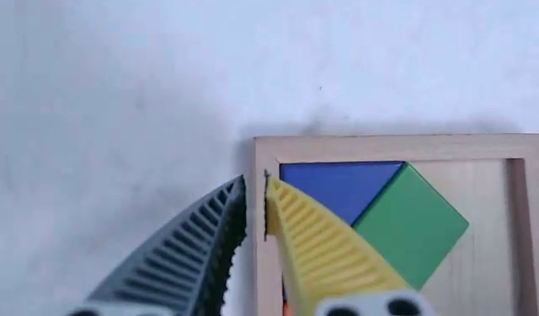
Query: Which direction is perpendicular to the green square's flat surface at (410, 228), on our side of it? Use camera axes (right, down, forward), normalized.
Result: x=0.17, y=0.03, z=-0.99
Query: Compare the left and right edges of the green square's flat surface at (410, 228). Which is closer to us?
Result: the left edge
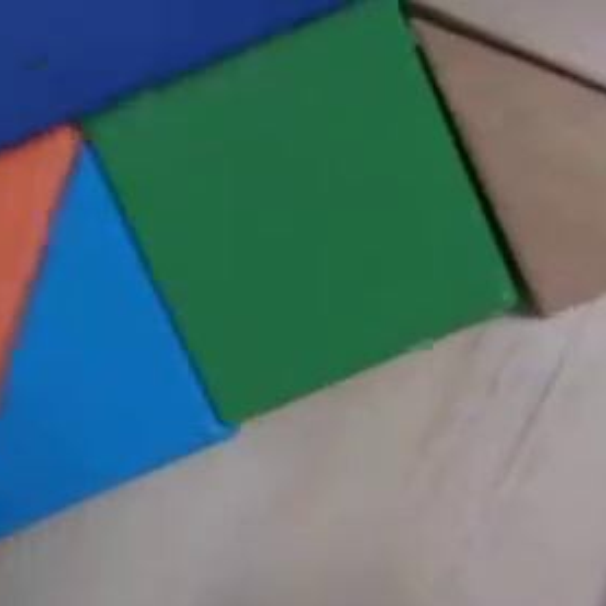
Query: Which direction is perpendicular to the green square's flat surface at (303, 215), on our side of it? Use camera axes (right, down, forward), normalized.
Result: x=-0.26, y=-0.06, z=-0.96
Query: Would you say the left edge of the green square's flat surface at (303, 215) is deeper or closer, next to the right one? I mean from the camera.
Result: deeper
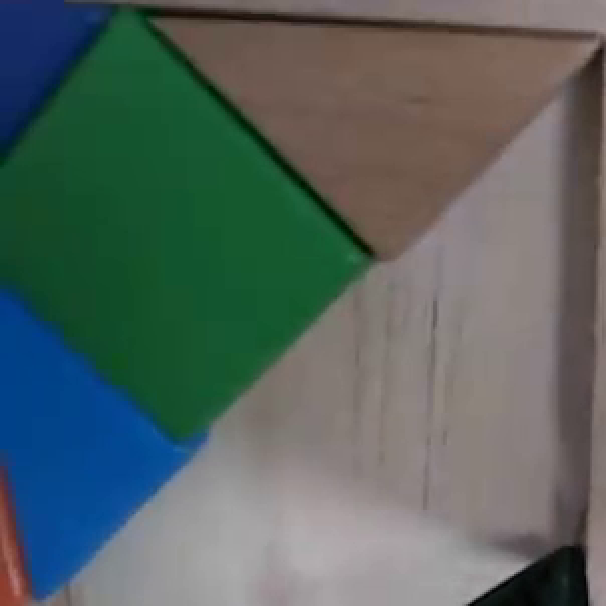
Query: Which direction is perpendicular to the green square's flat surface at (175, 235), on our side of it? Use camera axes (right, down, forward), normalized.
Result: x=-0.38, y=0.15, z=-0.91
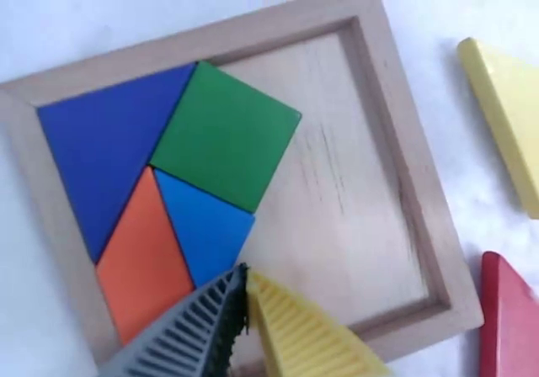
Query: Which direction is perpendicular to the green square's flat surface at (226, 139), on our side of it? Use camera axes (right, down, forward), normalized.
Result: x=0.12, y=0.00, z=-0.99
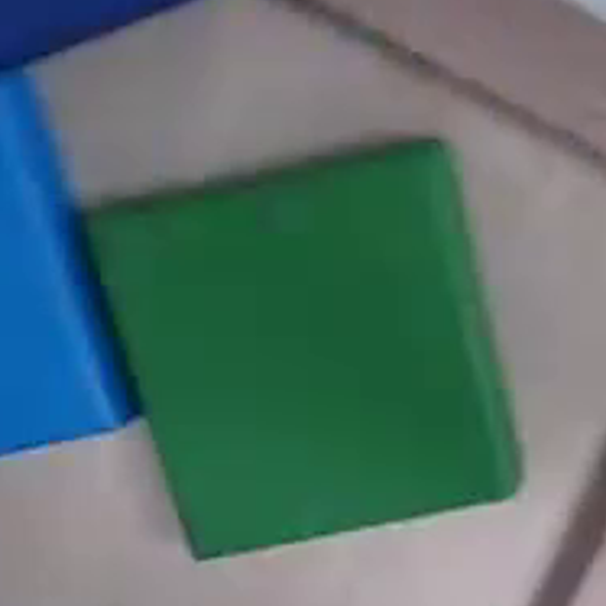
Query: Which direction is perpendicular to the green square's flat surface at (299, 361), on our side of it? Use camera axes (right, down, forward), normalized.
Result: x=-0.28, y=0.20, z=-0.94
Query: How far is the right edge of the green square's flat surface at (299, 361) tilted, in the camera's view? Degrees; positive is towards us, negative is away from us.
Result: 17
